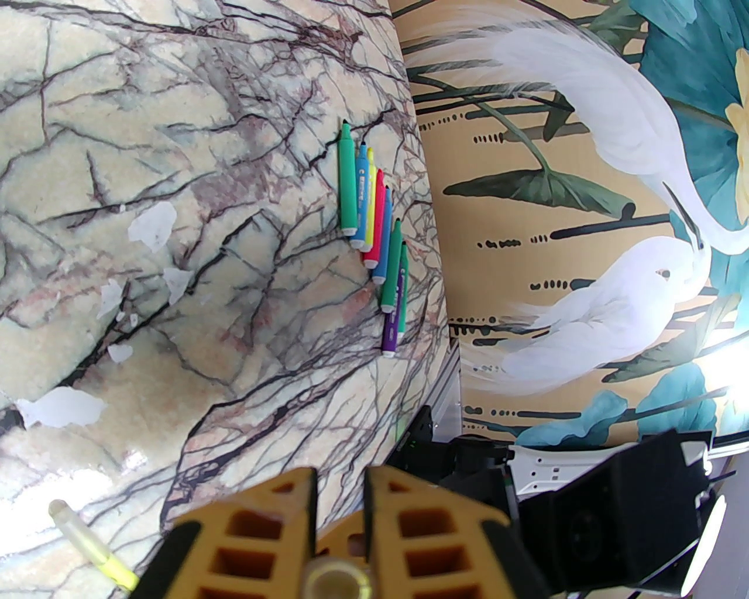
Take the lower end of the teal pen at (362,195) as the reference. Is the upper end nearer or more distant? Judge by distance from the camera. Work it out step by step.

Ends: upper (362,142); lower (361,249)
Axis, lower to upper (right, down, forward): [0.02, -0.99, 0.15]
Result: More distant.

